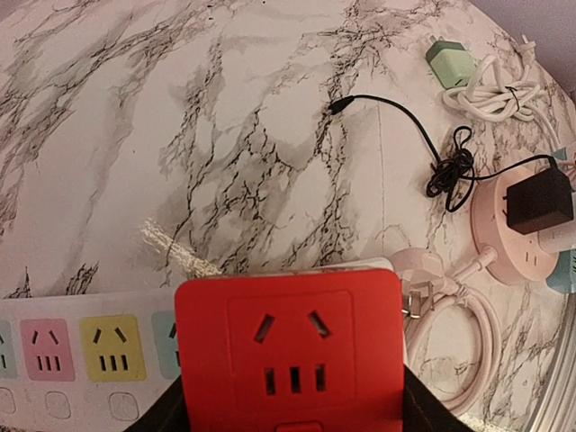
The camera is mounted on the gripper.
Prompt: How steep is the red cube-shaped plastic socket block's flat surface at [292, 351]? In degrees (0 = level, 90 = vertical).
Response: 9°

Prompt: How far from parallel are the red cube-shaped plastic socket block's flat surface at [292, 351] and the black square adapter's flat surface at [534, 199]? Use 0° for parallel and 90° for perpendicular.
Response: 67°

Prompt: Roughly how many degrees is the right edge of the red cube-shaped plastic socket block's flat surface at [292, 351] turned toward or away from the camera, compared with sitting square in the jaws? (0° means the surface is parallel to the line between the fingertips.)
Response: away by 3°

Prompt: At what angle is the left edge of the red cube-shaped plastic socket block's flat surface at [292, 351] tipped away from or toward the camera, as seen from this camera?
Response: toward by 2°

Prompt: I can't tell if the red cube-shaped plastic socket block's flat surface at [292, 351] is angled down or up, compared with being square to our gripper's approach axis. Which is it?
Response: up

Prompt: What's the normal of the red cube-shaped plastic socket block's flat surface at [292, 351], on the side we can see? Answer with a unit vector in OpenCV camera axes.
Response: (0.02, -0.23, -0.97)

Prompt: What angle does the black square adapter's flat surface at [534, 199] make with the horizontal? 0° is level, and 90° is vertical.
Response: 76°

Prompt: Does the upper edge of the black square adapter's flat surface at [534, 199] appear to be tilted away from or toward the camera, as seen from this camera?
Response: away

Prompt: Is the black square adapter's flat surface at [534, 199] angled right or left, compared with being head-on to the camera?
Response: left

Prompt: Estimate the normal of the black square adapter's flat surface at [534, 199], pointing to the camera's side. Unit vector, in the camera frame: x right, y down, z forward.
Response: (-0.90, -0.24, -0.37)

